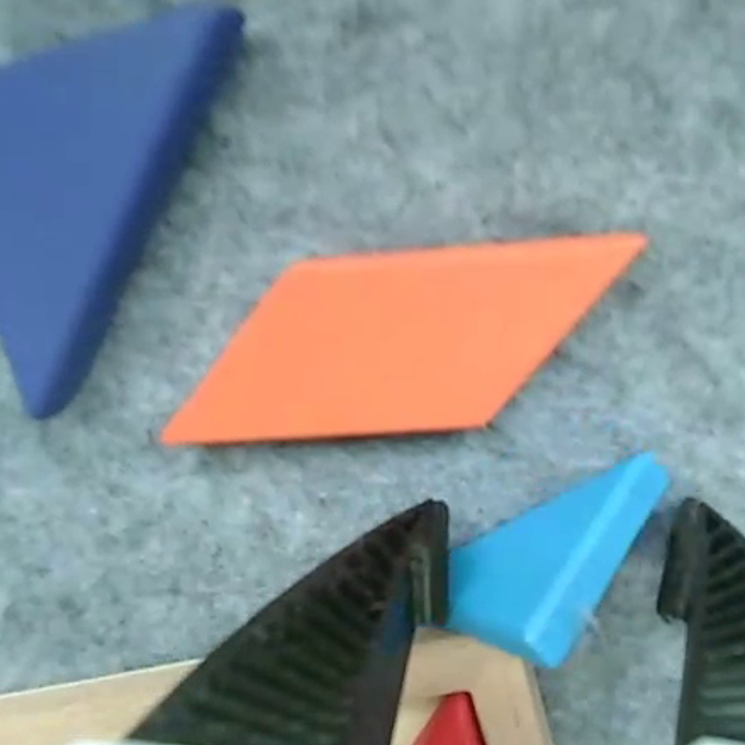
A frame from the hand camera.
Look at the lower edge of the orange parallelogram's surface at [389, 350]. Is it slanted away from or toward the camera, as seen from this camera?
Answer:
Away.
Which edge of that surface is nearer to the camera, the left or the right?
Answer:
Right.
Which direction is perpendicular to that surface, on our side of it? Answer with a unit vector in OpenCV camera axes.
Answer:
x=-0.23, y=0.23, z=-0.95
